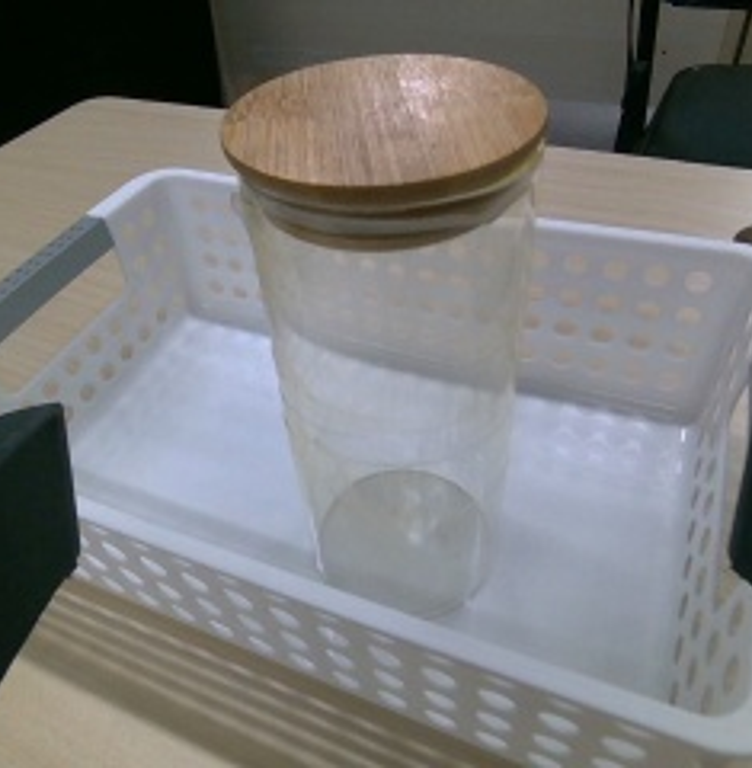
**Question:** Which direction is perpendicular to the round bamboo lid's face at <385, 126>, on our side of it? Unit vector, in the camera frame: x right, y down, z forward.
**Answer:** x=-0.05, y=-0.72, z=-0.69

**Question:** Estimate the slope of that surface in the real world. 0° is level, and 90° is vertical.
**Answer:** 1 deg

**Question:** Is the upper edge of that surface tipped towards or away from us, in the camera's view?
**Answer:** Away

